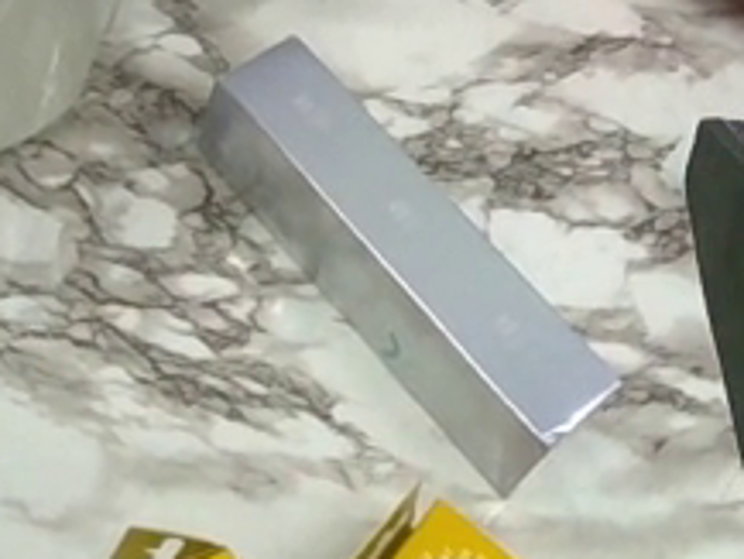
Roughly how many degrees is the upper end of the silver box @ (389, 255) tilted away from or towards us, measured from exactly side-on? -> Away by 12°.
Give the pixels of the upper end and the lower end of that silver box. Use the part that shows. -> (230, 73) and (557, 445)
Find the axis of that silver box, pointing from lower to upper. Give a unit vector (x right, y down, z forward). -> (-0.65, -0.73, 0.19)
